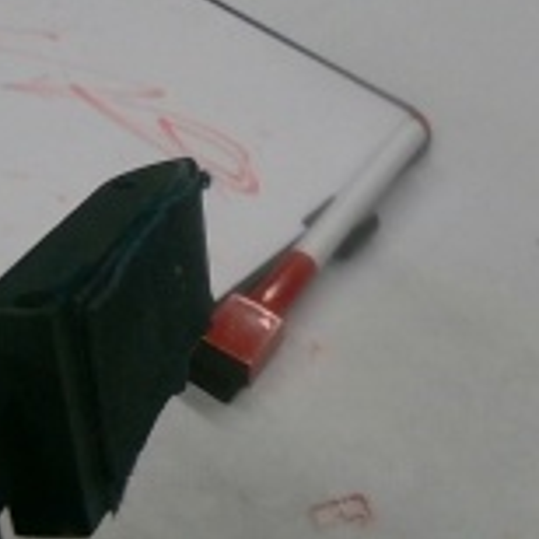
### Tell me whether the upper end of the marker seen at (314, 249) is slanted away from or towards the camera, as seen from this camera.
Away from the camera

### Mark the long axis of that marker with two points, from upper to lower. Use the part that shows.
(423, 121) and (198, 384)

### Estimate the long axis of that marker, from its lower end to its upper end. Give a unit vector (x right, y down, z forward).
x=0.50, y=-0.56, z=0.66

